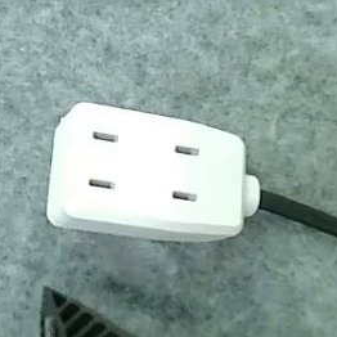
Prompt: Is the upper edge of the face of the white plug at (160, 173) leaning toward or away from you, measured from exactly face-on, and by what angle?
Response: 13 degrees away

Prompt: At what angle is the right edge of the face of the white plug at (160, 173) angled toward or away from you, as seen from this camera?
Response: 23 degrees away

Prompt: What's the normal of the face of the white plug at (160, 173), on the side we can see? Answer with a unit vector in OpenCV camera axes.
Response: x=0.39, y=-0.21, z=-0.90

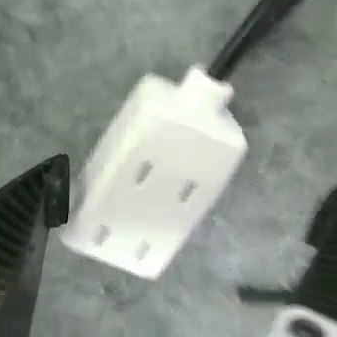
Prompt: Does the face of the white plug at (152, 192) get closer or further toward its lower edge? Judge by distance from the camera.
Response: further

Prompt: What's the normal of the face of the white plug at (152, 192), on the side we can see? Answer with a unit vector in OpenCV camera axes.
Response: x=0.02, y=0.52, z=-0.85

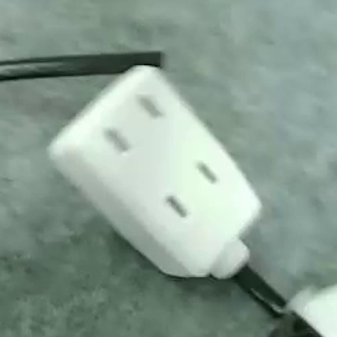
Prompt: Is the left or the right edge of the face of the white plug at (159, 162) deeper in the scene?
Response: right

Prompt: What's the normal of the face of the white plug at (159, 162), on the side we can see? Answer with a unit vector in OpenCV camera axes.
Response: x=0.50, y=-0.07, z=-0.86

